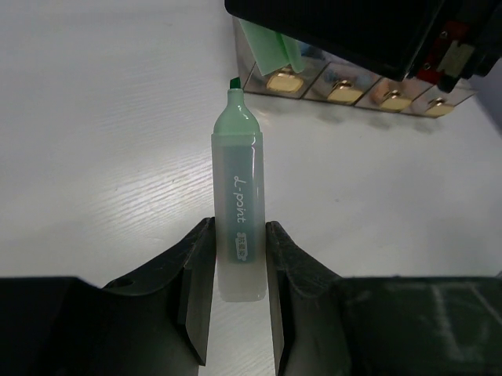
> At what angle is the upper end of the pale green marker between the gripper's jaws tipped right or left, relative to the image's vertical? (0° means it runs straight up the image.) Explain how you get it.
Ends: upper (234, 78); lower (243, 301)
Result: left by 2°
